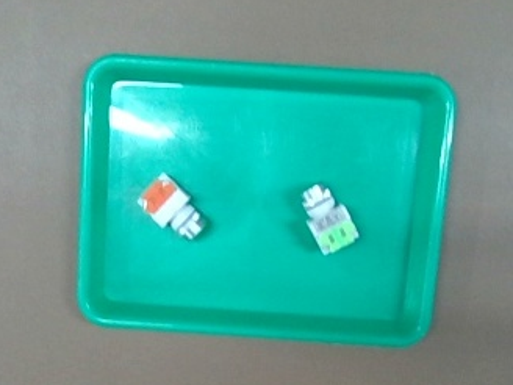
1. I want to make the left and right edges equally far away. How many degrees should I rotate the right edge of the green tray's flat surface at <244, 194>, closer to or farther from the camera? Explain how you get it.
Normal (right, down, forward): x=0.04, y=0.04, z=-1.00
Result: Turn it 1° closer to the camera
